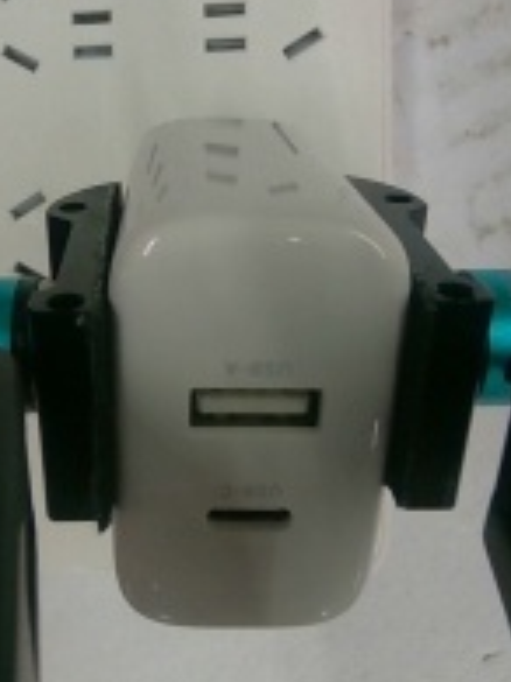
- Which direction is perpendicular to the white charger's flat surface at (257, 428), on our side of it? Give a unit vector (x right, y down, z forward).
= (0.10, 0.39, -0.91)
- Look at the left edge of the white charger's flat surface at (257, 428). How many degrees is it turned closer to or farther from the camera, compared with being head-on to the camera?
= closer by 7°
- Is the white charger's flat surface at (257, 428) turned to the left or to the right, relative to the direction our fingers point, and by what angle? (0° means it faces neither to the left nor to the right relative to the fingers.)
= left by 1°
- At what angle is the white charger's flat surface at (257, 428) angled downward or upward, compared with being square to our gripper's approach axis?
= down by 1°
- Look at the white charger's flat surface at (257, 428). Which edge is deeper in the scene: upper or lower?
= lower
